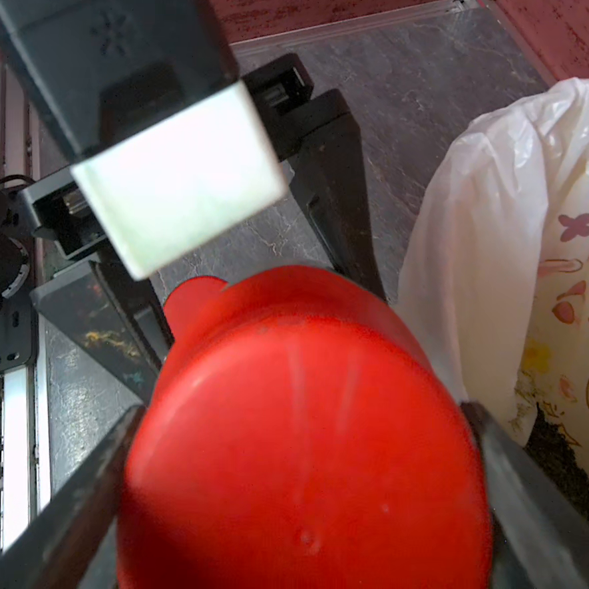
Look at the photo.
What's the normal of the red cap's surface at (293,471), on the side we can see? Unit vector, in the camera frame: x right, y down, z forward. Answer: (0.03, 0.23, -0.97)
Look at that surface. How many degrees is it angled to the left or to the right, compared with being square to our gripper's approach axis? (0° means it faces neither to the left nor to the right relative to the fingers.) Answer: 3 degrees to the right
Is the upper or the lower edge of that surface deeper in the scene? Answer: the lower edge
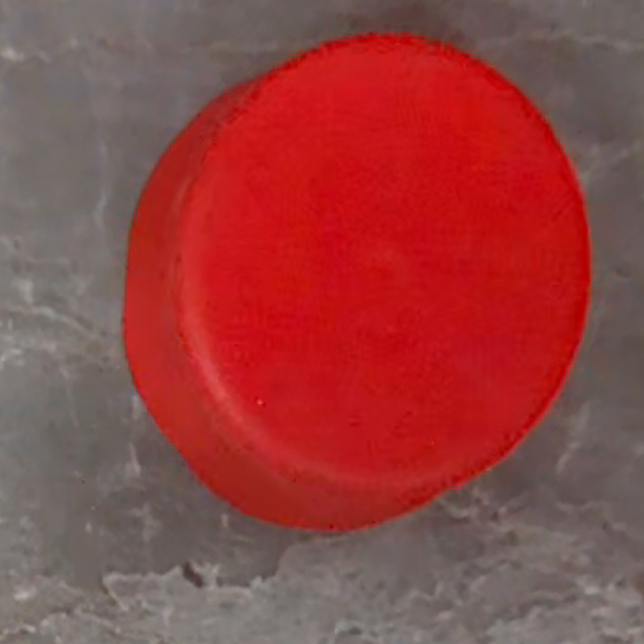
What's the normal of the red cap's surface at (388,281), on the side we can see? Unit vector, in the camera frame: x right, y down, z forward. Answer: (0.26, -0.11, -0.96)
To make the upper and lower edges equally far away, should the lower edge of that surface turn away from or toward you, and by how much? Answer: turn it 8 degrees away from me
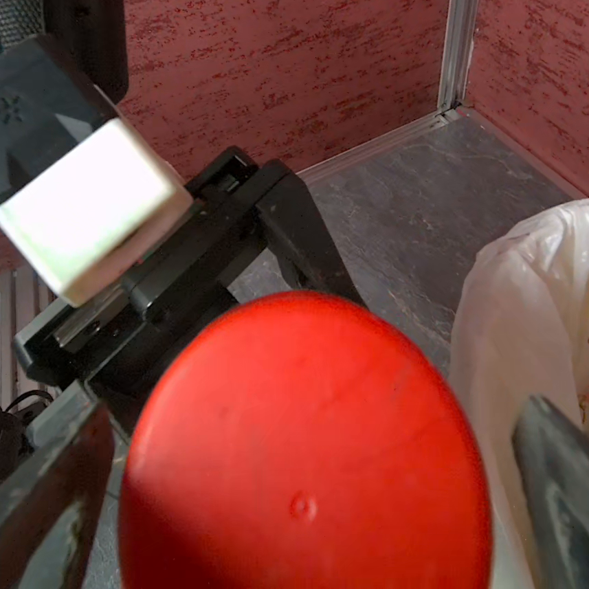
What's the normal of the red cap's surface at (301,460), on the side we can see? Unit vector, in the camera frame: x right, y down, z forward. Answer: (-0.03, -0.13, -0.99)
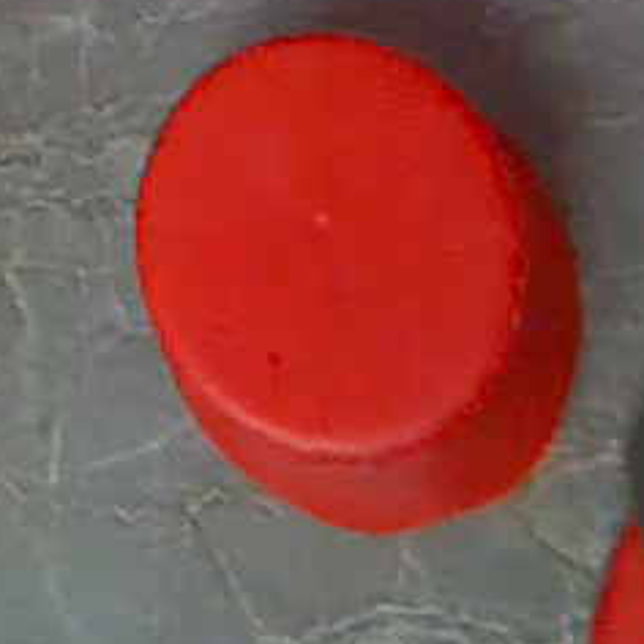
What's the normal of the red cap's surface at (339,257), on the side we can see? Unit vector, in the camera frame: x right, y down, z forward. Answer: (-0.19, -0.20, -0.96)
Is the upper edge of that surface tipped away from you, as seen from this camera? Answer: yes
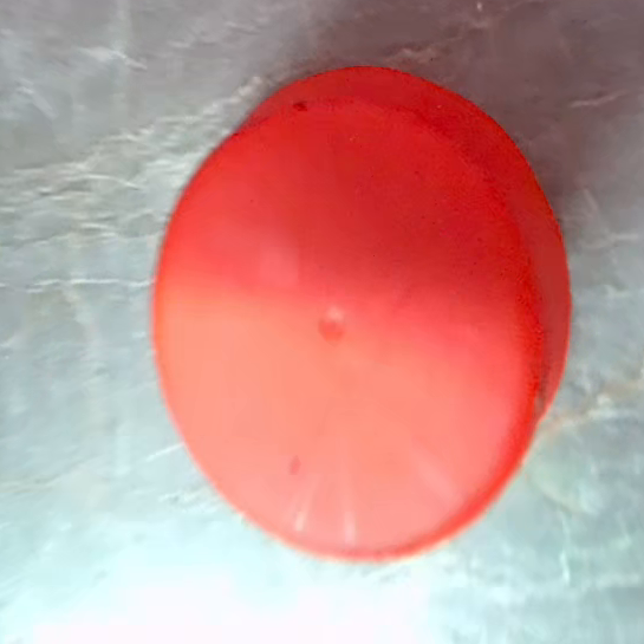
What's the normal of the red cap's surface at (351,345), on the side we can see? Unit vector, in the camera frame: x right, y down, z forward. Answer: (-0.25, 0.29, -0.93)
